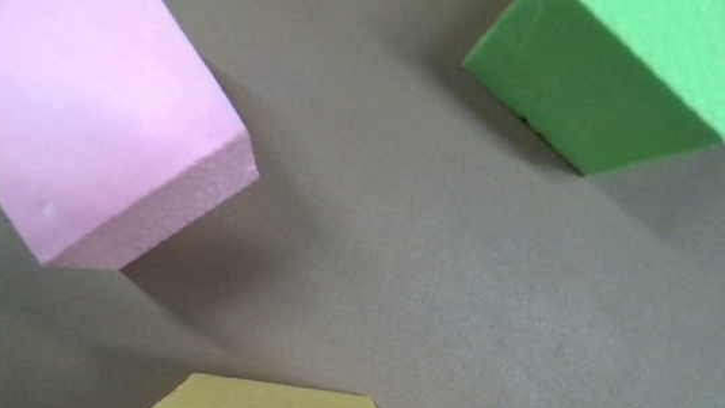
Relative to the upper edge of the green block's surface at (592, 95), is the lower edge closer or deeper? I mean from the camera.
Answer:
Deeper
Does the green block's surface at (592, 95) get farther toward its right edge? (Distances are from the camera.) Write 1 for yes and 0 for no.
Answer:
0
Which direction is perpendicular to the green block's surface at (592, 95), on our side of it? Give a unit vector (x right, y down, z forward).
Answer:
(-0.65, 0.74, -0.18)
